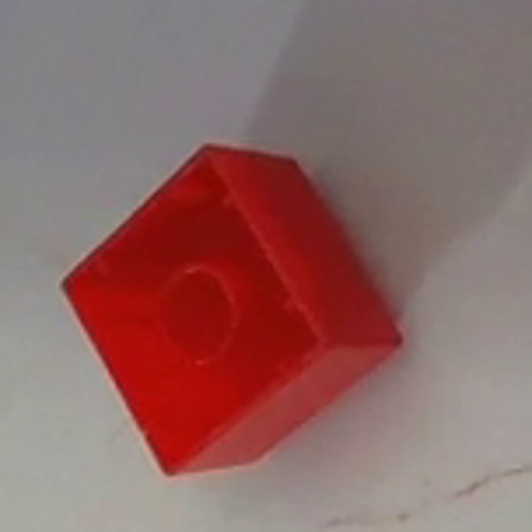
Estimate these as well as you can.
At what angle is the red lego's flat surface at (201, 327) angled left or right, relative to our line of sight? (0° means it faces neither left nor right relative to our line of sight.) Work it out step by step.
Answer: Normal (right, down, forward): [-0.54, -0.04, -0.84]
Result: 35° left.
